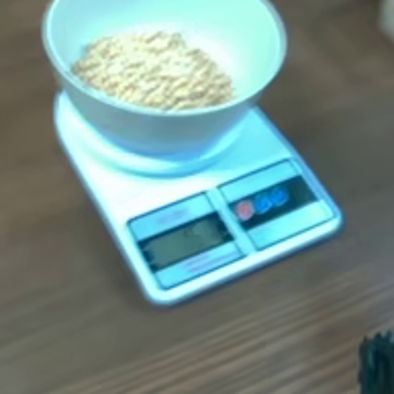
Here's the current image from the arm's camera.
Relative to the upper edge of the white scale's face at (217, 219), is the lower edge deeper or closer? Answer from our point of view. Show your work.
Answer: Normal (right, down, forward): [0.20, -0.48, -0.85]
Result: Closer.
